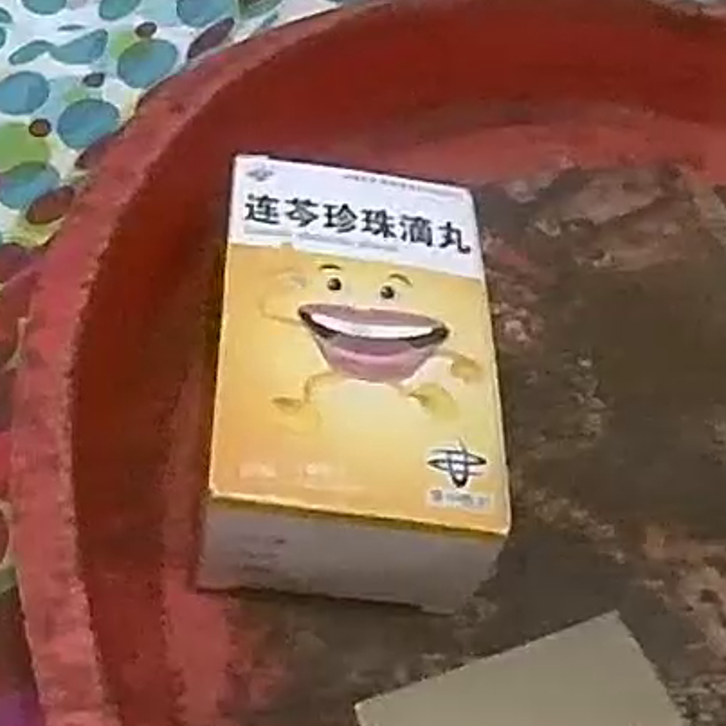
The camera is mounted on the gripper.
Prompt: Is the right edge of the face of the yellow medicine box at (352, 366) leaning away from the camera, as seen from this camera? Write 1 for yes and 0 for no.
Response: 1

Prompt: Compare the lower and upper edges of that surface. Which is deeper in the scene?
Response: The upper edge.

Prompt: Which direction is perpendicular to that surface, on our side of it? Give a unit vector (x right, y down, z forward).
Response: x=0.21, y=-0.63, z=-0.75

